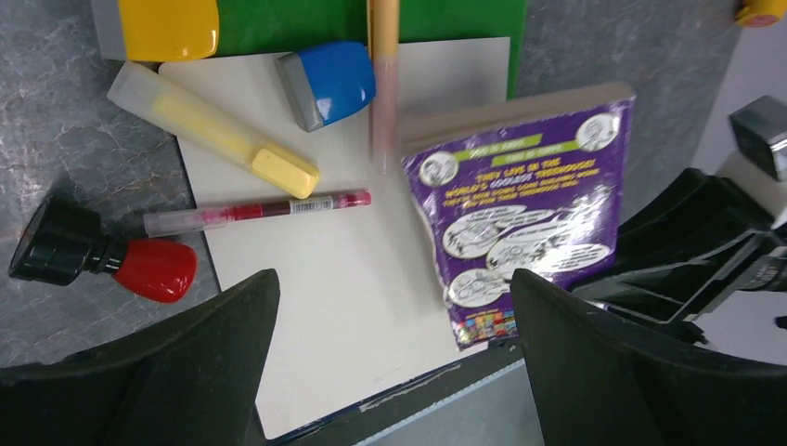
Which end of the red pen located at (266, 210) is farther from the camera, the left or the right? The right end
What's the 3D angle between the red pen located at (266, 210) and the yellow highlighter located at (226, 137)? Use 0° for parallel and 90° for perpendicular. 34°
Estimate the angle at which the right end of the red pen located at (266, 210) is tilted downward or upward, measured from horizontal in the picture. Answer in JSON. {"direction": "up", "degrees": 7}
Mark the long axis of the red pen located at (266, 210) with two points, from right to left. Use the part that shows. (370, 196) and (144, 226)
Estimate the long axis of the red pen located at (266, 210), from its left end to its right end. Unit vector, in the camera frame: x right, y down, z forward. [0.89, -0.15, 0.44]
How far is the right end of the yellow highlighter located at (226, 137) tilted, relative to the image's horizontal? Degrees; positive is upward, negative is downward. -28
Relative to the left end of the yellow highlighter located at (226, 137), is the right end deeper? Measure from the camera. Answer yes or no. Yes
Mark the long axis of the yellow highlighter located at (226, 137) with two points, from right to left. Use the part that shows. (315, 185) and (116, 77)
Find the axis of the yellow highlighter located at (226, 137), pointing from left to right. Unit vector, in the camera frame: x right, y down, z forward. [0.72, 0.40, 0.57]
